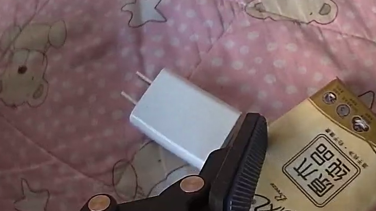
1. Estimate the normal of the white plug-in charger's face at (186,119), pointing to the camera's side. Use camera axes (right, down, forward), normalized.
x=-0.17, y=-0.33, z=-0.93
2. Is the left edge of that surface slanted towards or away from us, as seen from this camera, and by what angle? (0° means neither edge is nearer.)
11° away
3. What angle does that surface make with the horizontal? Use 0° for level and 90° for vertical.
1°
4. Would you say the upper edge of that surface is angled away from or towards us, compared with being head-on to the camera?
away
